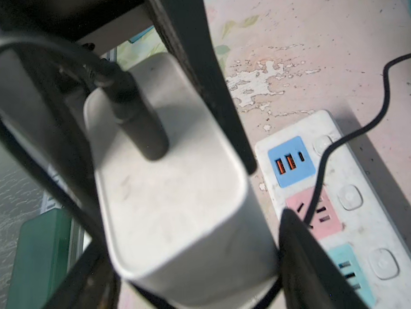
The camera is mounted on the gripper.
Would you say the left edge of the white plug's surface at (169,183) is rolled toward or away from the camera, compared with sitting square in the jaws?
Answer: away
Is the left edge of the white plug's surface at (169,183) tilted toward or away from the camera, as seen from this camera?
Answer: away
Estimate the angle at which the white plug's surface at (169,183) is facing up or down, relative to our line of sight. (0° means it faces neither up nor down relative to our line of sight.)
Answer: up by 23 deg
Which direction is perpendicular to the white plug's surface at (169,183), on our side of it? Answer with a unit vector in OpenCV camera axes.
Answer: [-0.29, -0.43, -0.86]
